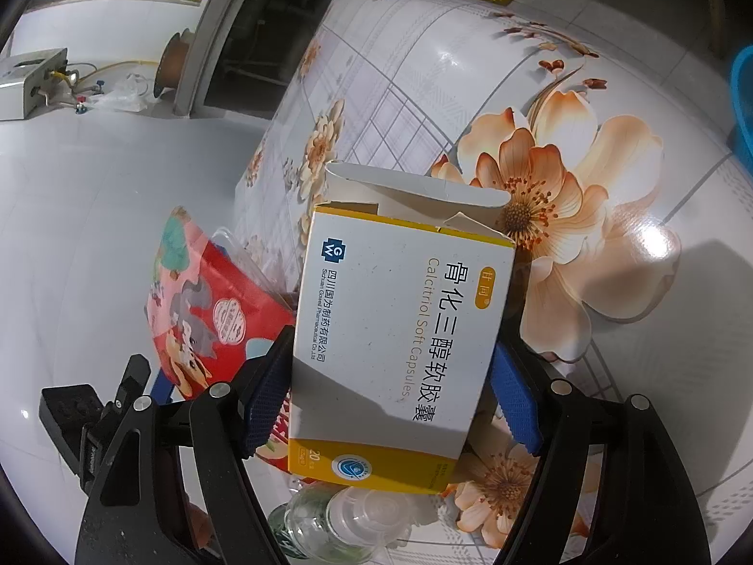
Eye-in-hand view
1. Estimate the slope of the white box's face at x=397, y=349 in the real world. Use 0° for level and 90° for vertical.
52°
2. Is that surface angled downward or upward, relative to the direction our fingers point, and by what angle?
up by 14°
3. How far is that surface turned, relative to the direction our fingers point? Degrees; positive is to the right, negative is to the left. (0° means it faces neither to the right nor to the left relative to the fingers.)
0
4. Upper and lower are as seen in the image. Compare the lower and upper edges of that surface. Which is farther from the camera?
lower
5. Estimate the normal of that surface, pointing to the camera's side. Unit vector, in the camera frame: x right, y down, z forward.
x=-0.06, y=0.11, z=-0.99
